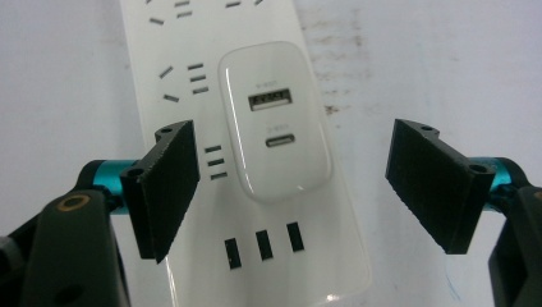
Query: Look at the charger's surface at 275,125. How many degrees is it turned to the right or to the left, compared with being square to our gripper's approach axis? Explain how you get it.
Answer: Normal (right, down, forward): [0.01, -0.19, -0.98]
Fingers: [-0.01, -0.30, 0.96]
Result: 0°
